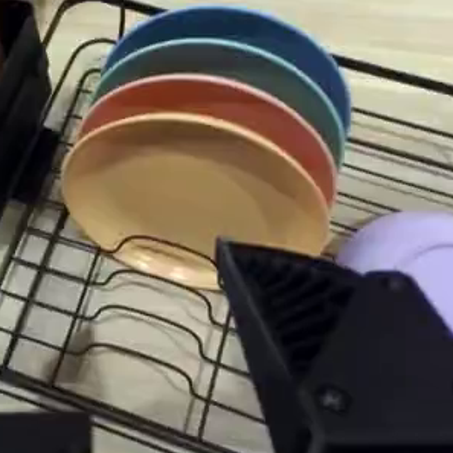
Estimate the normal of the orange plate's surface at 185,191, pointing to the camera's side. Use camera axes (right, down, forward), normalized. (-0.15, 0.74, -0.66)
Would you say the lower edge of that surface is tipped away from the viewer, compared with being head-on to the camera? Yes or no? Yes.
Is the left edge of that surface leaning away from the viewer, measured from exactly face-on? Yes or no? Yes.
